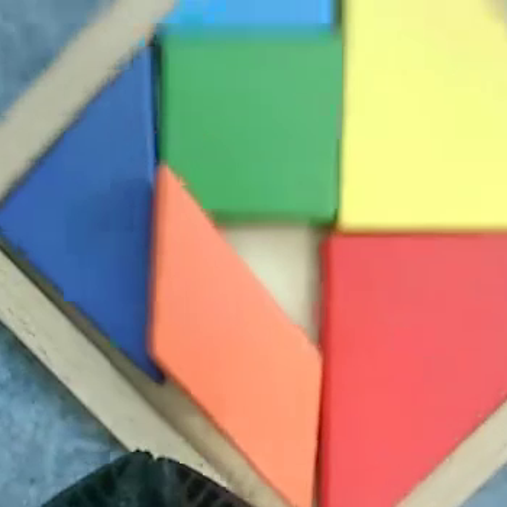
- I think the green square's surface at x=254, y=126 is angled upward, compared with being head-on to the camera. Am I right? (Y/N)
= Y
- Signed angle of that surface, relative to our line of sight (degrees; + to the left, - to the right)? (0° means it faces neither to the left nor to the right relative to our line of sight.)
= -5
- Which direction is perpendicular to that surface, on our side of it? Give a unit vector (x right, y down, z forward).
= x=0.09, y=-0.08, z=-0.99
